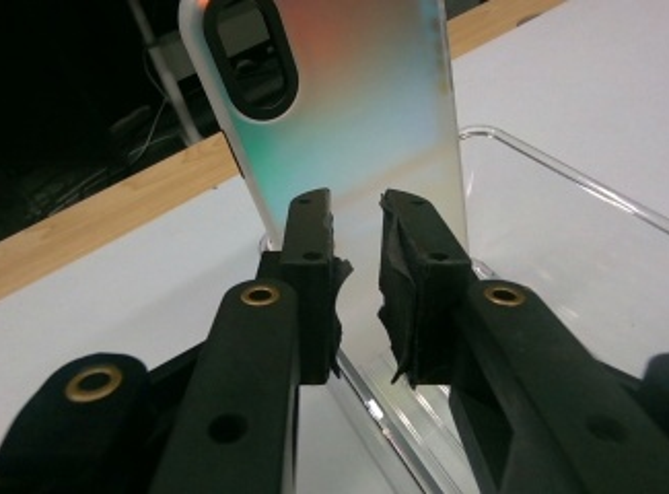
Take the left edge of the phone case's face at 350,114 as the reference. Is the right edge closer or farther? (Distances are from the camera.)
Farther
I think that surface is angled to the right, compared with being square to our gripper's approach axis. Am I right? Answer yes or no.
Yes
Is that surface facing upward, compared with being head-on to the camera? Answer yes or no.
No
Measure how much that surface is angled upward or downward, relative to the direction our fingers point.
Down by 13°
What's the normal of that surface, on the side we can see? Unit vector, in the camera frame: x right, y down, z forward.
x=0.49, y=0.47, z=-0.74
